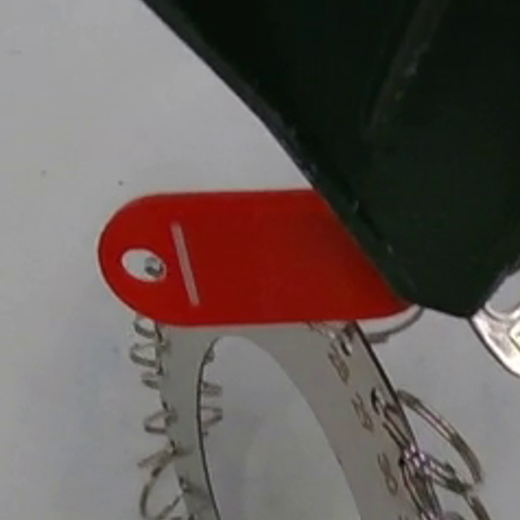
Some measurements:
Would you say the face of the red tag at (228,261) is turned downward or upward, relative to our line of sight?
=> down
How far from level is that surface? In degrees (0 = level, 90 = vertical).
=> 52°
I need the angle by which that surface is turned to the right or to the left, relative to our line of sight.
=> left by 19°
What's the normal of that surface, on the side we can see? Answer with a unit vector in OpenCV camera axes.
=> (-0.26, 0.44, -0.86)
